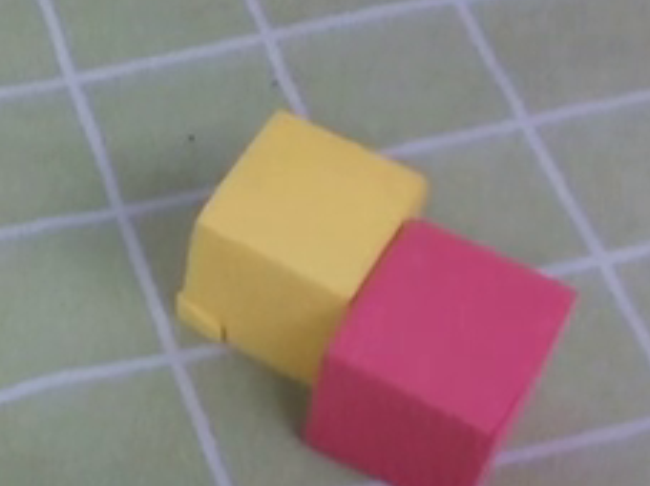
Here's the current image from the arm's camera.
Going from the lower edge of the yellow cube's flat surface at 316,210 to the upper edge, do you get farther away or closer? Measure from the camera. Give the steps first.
Normal (right, down, forward): (0.11, -0.56, -0.82)
Result: Farther away.
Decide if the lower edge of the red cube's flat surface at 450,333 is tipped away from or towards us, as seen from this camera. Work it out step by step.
Normal (right, down, forward): (0.13, -0.56, -0.81)
Result: Towards.
